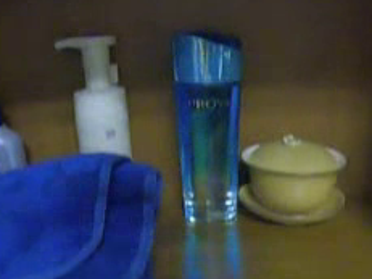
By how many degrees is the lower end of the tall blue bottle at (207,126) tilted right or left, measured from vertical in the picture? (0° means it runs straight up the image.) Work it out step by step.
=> Ends: lower (207,222); upper (207,30)
Result: 0°
